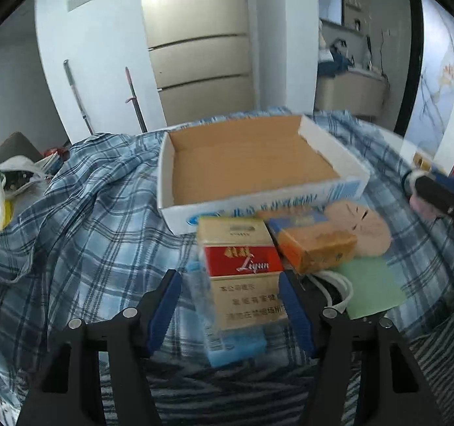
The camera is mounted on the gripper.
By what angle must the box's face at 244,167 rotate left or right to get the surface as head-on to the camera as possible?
Turn it 1° right
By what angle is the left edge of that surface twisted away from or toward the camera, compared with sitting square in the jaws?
4° away
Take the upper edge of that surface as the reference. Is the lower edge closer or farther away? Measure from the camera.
Closer
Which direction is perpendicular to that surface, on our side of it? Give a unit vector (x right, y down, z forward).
x=-0.07, y=-0.66, z=-0.75
